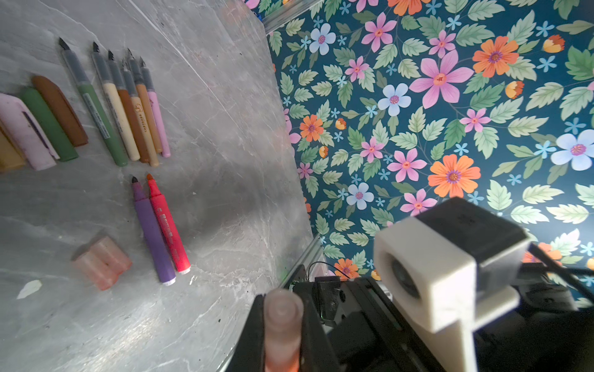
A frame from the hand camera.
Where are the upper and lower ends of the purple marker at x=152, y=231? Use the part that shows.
x=133, y=176 and x=170, y=284
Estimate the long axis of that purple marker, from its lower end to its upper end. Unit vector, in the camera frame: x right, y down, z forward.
x=-0.28, y=-0.96, z=-0.10
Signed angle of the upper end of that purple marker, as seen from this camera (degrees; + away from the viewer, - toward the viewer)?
-5
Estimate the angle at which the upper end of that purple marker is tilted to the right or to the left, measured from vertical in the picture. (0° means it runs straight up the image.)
19 deg left
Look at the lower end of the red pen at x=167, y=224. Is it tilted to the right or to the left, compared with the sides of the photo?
right
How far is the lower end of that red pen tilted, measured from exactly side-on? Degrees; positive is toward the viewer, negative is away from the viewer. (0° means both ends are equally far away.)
-6
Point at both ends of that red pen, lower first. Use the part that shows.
x=186, y=273 and x=147, y=174
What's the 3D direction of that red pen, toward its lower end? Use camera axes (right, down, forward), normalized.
x=0.30, y=0.94, z=0.14
